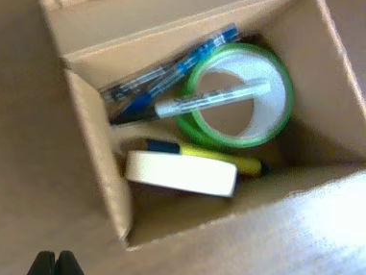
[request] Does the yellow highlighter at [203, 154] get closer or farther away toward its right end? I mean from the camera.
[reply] Farther away.
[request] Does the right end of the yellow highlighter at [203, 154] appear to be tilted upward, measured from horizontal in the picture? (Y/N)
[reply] N
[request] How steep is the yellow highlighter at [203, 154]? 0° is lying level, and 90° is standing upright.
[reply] 1 deg.
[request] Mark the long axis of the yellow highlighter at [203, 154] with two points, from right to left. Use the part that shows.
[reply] [269, 168] and [146, 141]
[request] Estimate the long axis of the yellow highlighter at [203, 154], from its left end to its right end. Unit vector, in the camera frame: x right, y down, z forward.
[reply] [0.94, 0.22, 0.26]
